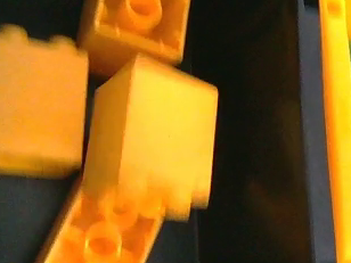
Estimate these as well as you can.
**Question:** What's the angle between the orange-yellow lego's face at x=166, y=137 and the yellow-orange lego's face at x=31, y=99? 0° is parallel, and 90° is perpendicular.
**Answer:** 1 deg.

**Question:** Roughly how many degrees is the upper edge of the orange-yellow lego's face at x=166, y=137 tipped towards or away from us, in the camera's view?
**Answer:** Away by 11 deg.

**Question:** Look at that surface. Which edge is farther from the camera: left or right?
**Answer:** Right.

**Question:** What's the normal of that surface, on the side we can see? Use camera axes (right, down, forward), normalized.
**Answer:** [0.42, -0.19, -0.89]

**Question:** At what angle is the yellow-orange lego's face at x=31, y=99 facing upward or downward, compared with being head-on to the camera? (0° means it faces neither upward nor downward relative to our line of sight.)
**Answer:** Up by 15 deg.

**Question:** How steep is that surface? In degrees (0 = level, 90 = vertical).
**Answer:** 2 deg.

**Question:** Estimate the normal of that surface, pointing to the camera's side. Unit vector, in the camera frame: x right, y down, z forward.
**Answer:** [0.40, -0.19, -0.90]

